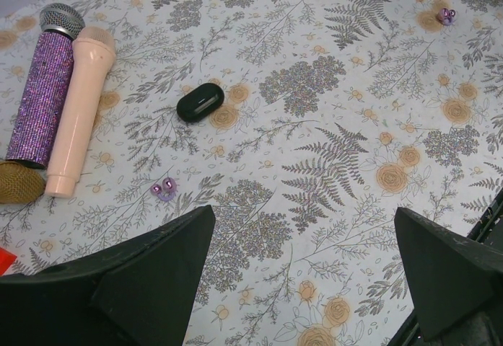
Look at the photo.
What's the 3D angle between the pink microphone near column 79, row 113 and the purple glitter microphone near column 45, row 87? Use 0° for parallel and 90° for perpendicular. 4 degrees.
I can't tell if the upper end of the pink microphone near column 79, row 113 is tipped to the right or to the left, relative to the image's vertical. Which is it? To the right.
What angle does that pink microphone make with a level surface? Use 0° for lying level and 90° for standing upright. 5 degrees.
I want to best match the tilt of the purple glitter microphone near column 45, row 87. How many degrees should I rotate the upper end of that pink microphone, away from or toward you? Turn it away from me by 3 degrees.
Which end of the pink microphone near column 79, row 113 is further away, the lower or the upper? The upper end.
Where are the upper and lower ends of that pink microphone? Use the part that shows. column 100, row 28 and column 59, row 197
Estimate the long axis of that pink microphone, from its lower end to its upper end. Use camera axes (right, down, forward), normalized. (0.06, -0.95, 0.29)
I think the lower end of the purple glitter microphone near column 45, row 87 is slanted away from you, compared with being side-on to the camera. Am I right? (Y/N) N
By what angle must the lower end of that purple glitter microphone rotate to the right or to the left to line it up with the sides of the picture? Turn it to the right by 13 degrees.
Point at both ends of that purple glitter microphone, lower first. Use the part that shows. column 26, row 167 and column 64, row 4
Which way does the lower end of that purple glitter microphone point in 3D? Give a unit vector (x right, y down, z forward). (0.01, 0.95, -0.33)
